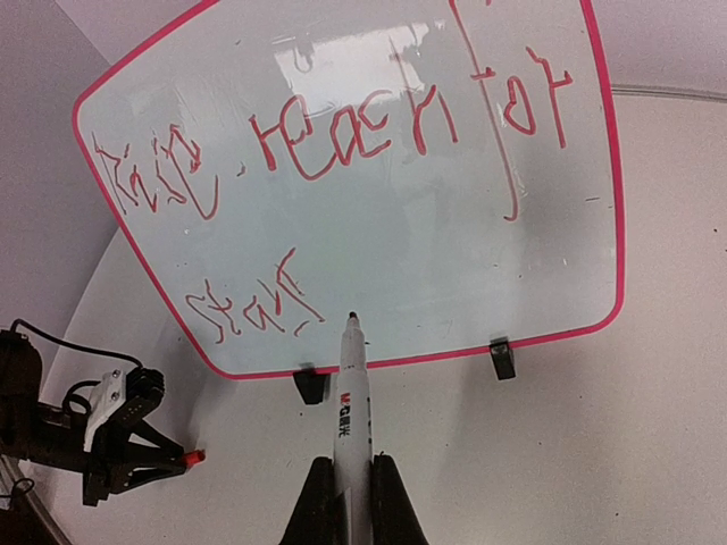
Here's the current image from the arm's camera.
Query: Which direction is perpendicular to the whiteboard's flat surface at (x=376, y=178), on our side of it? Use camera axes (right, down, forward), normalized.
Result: [-0.20, 0.54, -0.82]
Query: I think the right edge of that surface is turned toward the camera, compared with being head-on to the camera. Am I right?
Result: yes
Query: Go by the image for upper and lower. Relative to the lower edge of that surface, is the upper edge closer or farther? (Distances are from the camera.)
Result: closer
